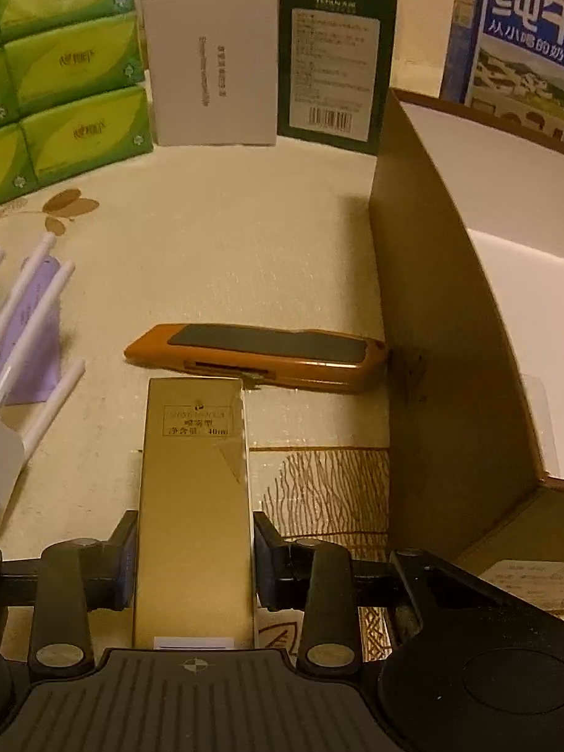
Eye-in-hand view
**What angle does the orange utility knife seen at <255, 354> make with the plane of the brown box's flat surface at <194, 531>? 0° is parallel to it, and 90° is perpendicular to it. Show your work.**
Ends: left <124, 343>; right <385, 369>
Axis, right to left (right, down, forward): x=-0.99, y=-0.10, z=-0.03
Other normal: x=0.15, y=-0.63, z=-0.76
Result: 4°.

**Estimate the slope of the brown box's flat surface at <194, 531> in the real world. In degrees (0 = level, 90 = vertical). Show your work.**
Normal (right, down, forward): x=0.15, y=-0.63, z=-0.76
Up: x=0.10, y=-0.64, z=-0.76
Result: 3°.

